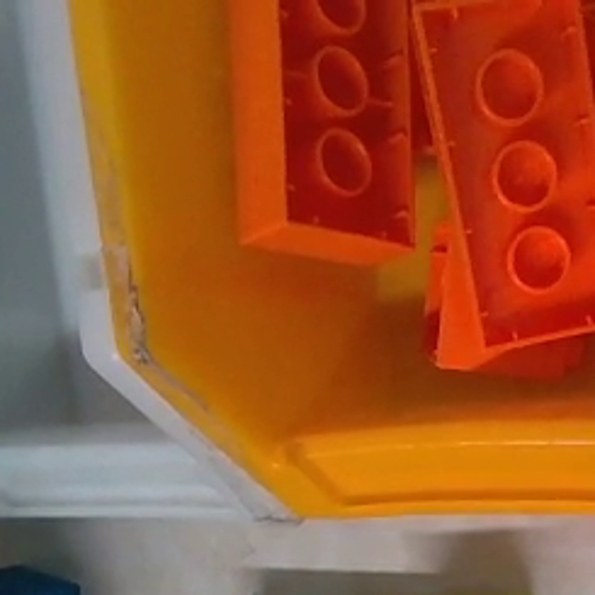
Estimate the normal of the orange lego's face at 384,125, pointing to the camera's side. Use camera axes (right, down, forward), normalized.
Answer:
x=0.40, y=-0.19, z=-0.90
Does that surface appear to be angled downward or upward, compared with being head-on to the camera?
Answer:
up
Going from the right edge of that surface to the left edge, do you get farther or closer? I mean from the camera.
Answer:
closer
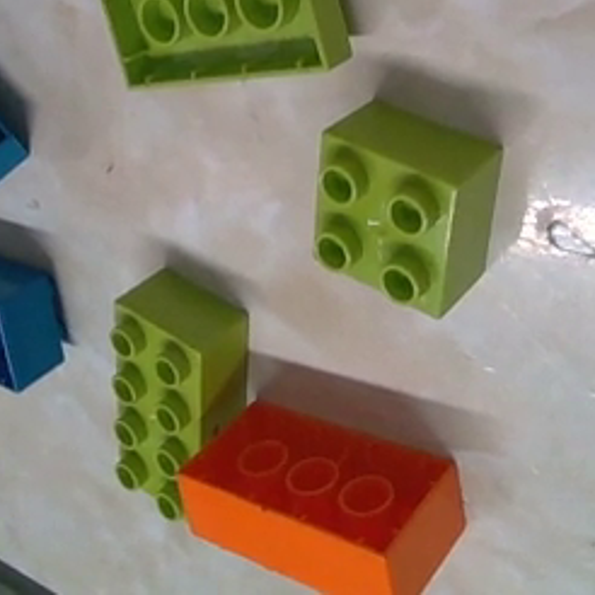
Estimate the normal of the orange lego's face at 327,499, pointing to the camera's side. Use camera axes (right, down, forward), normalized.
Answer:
x=-0.20, y=-0.85, z=-0.48
